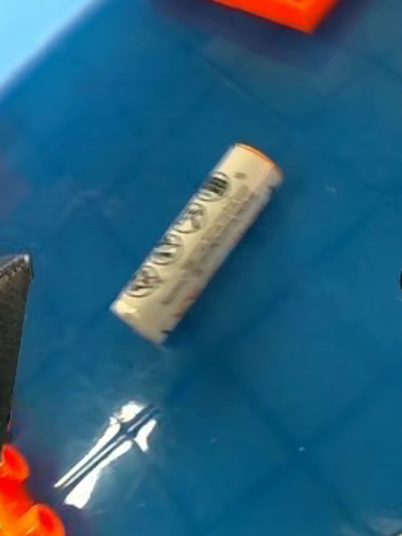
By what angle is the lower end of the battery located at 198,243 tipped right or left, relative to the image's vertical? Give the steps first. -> Ends: lower 135,330; upper 263,154
Result: 36° left
